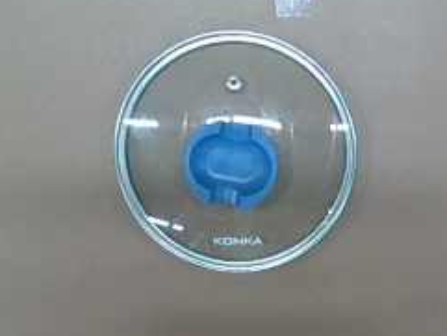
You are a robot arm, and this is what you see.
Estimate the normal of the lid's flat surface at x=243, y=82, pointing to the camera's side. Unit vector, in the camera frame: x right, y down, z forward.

[-0.07, 0.15, -0.99]

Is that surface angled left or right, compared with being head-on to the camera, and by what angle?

Left by 2 degrees

